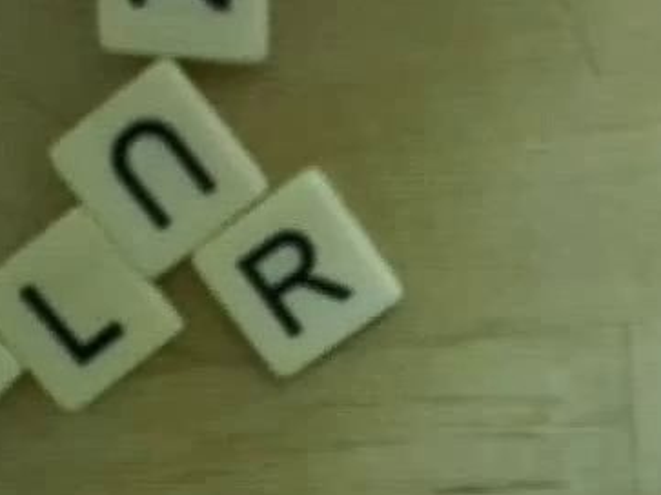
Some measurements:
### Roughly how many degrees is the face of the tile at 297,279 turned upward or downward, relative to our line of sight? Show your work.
Normal (right, down, forward): x=-0.13, y=0.13, z=-0.98
Result: 9° down

